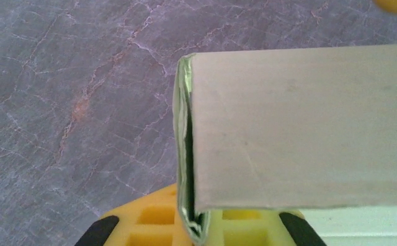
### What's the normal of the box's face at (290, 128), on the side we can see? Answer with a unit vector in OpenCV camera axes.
(0.02, -0.36, -0.93)

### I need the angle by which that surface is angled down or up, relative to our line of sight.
22° up.

